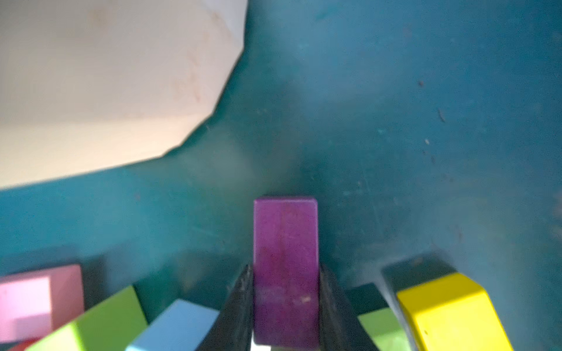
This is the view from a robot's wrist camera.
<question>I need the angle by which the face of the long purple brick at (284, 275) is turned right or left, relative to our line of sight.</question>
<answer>Left by 4°</answer>
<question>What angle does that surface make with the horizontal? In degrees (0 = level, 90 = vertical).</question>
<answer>4°</answer>
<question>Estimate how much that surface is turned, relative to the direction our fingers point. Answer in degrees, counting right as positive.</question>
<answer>-6</answer>
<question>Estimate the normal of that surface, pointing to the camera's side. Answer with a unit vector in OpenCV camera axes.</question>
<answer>[-0.09, -0.06, -0.99]</answer>
